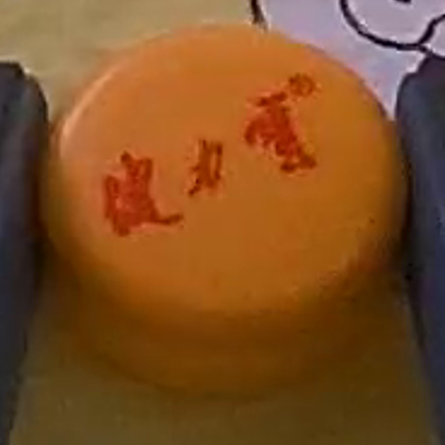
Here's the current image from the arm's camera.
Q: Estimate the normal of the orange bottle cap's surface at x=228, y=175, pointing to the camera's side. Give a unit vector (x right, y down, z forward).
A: x=0.00, y=-0.37, z=-0.93
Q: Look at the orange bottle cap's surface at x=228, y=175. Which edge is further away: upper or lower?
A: upper
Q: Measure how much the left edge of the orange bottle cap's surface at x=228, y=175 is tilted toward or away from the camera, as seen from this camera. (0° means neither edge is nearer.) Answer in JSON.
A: {"direction": "none", "degrees": 0}
